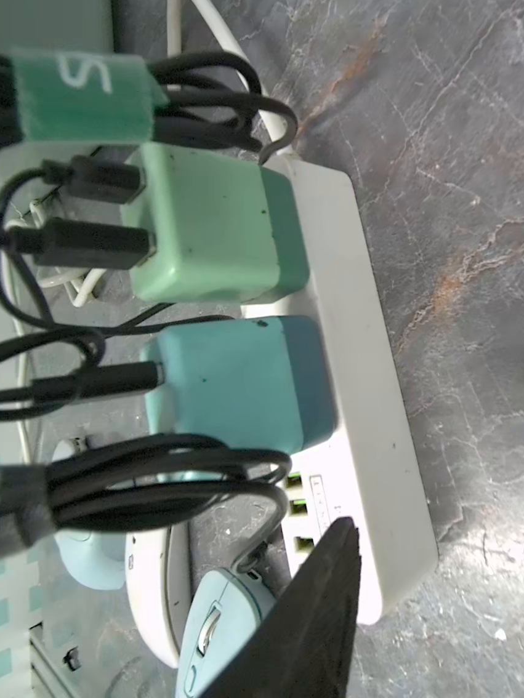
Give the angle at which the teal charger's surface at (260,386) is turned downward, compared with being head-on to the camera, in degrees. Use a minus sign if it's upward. -10
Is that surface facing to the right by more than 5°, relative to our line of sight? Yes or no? Yes.
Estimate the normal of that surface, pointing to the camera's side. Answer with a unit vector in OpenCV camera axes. (0.46, -0.22, -0.86)
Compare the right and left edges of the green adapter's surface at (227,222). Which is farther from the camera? Right.
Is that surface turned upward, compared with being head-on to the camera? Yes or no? Yes.
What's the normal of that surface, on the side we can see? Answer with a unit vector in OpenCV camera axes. (0.53, -0.24, -0.81)
